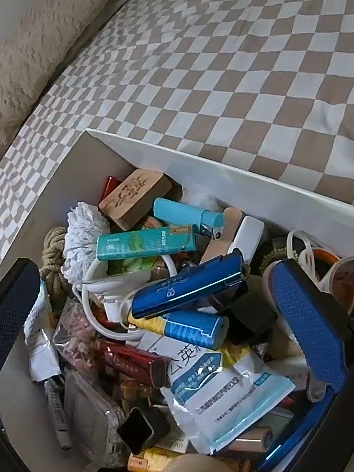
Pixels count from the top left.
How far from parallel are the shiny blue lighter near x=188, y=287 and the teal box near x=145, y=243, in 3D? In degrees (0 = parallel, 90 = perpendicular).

22°

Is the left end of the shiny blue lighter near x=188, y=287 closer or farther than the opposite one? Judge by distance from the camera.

farther

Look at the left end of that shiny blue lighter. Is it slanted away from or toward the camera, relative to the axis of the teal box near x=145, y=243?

away from the camera

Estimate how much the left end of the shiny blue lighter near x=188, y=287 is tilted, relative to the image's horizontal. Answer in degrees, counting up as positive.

-23

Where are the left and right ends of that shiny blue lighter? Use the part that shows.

x=129, y=311 and x=245, y=261

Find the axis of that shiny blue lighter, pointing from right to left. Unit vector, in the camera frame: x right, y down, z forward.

(-0.78, 0.43, 0.46)

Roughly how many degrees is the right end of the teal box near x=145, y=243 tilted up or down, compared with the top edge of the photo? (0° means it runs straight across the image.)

6° up

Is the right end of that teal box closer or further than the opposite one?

closer

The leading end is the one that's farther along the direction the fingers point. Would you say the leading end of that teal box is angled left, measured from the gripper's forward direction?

yes

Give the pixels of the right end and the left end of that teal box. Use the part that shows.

x=195, y=237 and x=95, y=248

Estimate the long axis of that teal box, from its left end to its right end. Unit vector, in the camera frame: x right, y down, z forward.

(0.95, -0.12, -0.29)

